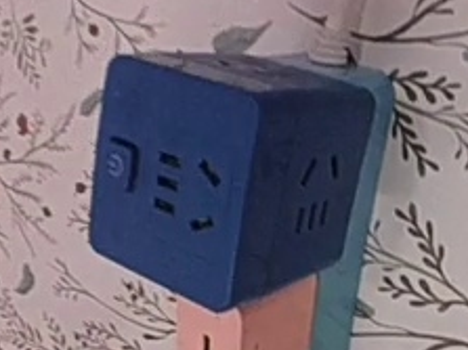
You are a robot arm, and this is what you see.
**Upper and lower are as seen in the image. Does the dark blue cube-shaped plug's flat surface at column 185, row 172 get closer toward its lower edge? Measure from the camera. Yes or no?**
no

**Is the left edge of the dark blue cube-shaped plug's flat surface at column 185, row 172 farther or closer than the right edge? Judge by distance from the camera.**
farther

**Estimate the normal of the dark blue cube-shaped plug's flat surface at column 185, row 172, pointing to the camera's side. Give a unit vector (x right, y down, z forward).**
(-0.62, 0.11, -0.77)

